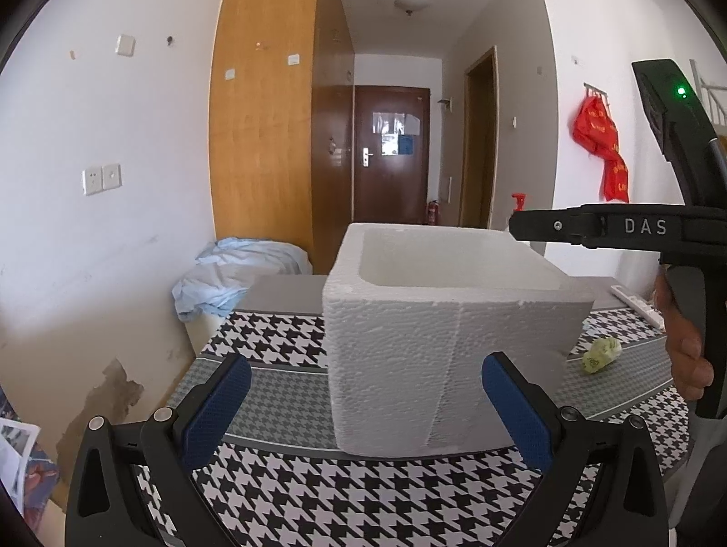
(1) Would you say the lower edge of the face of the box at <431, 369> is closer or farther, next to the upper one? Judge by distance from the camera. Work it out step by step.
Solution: Normal (right, down, forward): x=-0.05, y=0.39, z=-0.92
Result: Farther.
